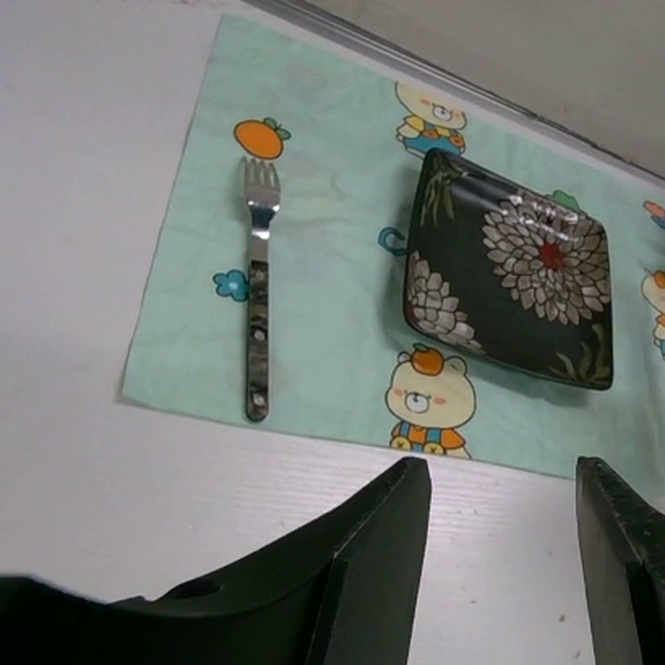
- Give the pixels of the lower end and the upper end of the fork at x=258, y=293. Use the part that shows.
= x=255, y=420 and x=262, y=160
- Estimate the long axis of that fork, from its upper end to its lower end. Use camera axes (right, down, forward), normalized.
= (0.01, 0.89, -0.45)
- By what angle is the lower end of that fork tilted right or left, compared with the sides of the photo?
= 1 degree left
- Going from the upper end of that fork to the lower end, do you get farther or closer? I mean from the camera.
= Closer
